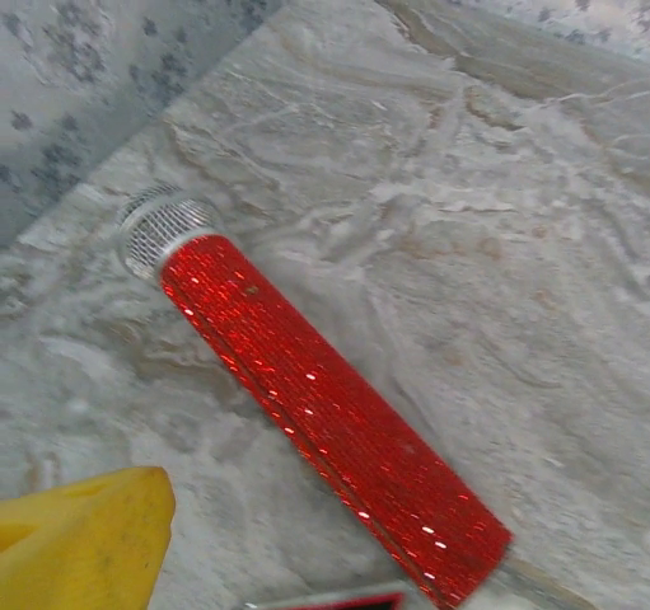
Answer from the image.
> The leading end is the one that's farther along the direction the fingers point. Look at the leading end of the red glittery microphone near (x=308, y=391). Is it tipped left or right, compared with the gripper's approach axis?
Left
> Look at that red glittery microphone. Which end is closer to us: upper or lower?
Lower
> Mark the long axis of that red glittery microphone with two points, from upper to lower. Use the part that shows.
(x=134, y=196) and (x=482, y=582)
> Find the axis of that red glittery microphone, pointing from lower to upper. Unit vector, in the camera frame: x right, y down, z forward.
x=-0.64, y=-0.66, z=0.39
